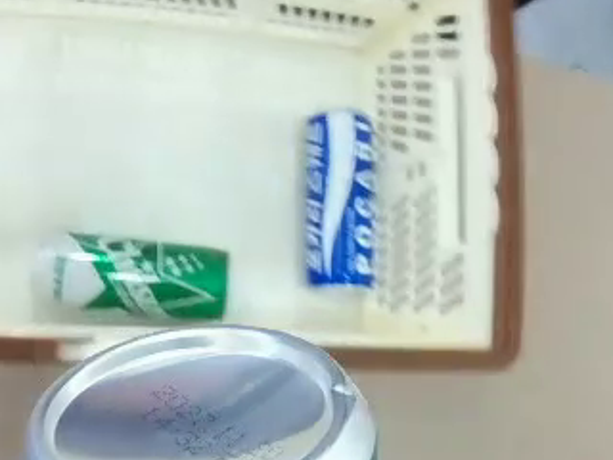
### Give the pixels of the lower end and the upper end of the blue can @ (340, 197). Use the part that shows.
(338, 285) and (342, 110)

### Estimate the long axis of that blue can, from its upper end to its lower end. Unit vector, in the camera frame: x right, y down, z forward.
x=-0.03, y=0.99, z=-0.12

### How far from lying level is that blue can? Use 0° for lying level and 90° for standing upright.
0°

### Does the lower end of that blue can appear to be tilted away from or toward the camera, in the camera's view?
toward the camera

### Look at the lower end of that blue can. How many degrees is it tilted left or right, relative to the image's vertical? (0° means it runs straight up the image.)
1° left

